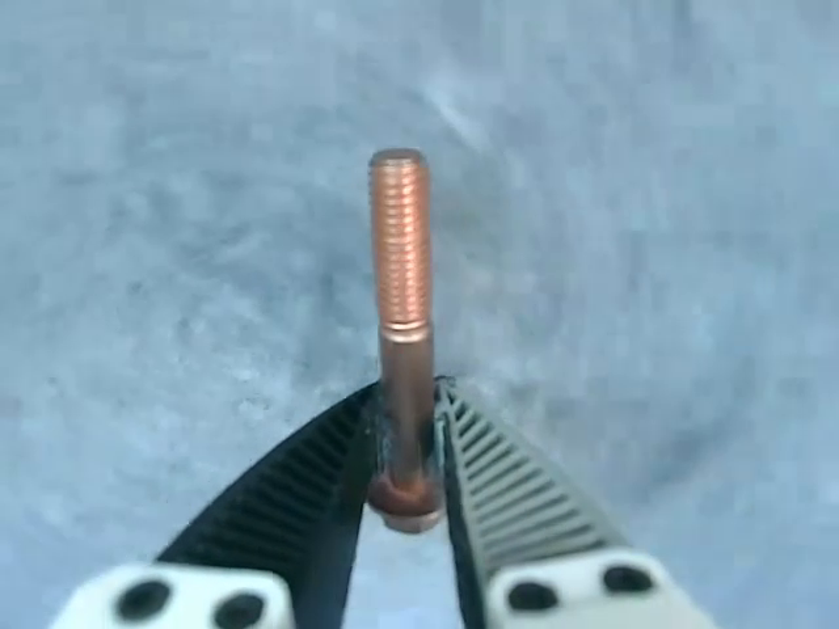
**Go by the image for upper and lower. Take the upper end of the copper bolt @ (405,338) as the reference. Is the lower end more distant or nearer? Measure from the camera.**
more distant

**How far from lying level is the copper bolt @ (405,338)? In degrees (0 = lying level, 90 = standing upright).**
11 deg

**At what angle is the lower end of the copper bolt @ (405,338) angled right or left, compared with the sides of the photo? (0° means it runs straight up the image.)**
right by 1 deg

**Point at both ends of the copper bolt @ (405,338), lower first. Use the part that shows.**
(408,531) and (402,149)

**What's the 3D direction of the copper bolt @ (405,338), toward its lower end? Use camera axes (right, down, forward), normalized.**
x=0.00, y=0.90, z=0.44

